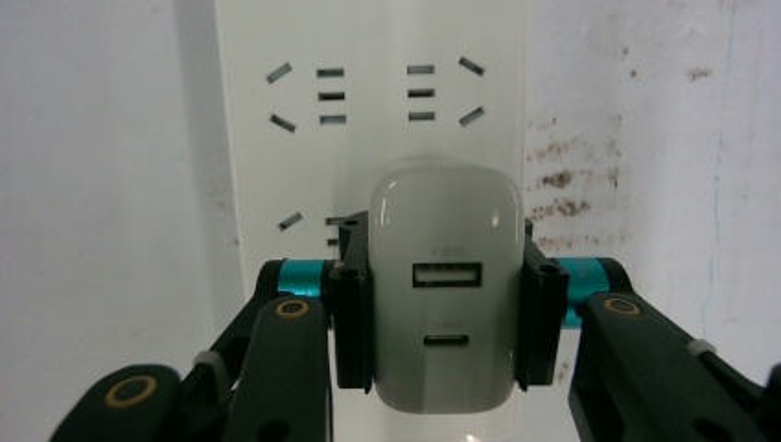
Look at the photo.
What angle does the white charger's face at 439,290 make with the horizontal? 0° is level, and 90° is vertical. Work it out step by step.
Normal (right, down, forward): [-0.01, 0.16, -0.99]
Up: [0.01, 0.19, -0.98]
Result: 2°
